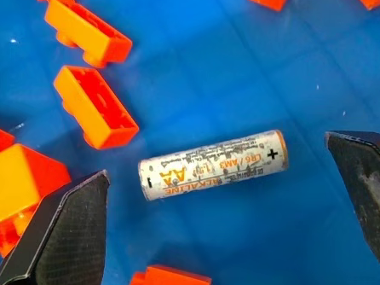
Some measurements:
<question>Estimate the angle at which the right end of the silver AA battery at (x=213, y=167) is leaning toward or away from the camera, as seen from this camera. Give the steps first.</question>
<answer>Ends: right (x=286, y=149); left (x=141, y=184)
Axis, left to right (right, down, forward): x=0.97, y=-0.24, z=0.01
Result: Away by 3°</answer>
